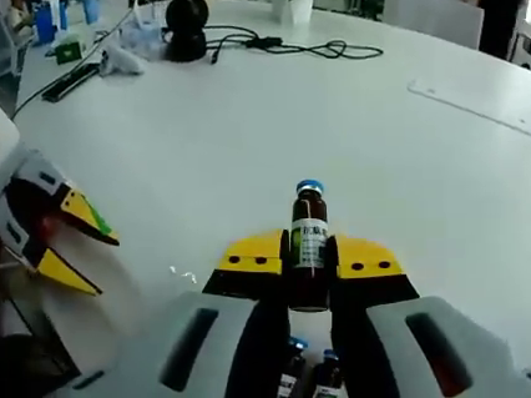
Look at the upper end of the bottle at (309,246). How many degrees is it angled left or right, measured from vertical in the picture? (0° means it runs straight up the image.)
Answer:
Right by 2°
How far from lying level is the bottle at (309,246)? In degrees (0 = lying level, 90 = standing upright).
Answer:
2°
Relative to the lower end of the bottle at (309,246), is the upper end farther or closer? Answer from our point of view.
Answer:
Farther
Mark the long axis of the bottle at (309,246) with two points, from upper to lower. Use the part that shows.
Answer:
(311,180) and (308,311)
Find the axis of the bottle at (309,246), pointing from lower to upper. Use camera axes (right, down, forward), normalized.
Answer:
[0.15, -0.79, 0.60]
